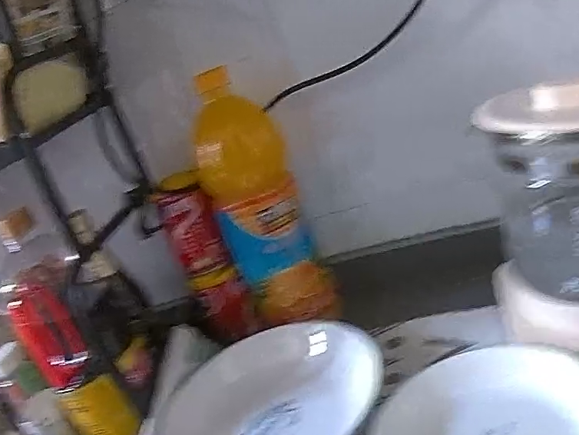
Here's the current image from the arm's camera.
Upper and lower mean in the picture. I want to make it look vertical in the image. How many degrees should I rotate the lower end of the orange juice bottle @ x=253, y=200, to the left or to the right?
Turn it left by 22 degrees.
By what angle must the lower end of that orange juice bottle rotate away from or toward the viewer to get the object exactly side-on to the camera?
Turn it toward the viewer by 11 degrees.
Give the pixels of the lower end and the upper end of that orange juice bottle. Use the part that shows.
x=306, y=329 and x=204, y=71
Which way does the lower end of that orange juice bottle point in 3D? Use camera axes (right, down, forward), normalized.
x=0.36, y=0.90, z=0.24
